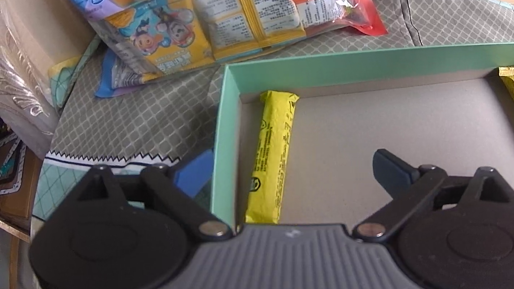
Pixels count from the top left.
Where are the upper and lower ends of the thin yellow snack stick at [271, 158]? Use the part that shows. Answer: [282, 91] and [260, 224]
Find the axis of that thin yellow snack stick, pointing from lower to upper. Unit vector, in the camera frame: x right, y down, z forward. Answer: x=0.19, y=-0.90, z=0.39
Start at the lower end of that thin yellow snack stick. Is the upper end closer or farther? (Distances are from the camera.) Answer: farther
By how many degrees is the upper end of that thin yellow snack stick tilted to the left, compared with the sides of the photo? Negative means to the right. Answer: -10
